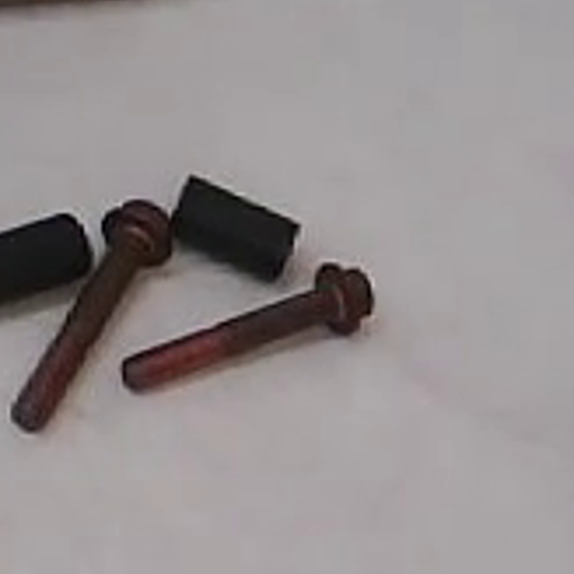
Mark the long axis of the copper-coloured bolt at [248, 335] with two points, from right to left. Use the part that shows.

[372, 288] and [124, 380]

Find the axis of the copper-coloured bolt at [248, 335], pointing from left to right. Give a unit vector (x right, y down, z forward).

x=0.83, y=-0.30, z=0.47

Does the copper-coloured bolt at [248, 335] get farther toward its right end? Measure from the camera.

yes

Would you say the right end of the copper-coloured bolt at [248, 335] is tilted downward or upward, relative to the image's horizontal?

up

